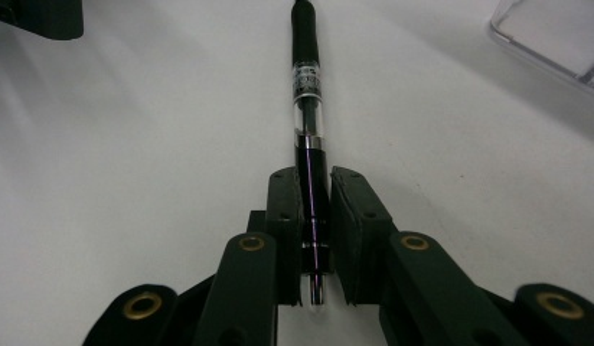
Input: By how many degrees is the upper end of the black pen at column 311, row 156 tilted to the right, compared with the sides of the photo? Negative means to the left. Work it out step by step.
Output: Ends: upper column 300, row 0; lower column 320, row 306
Result: -4
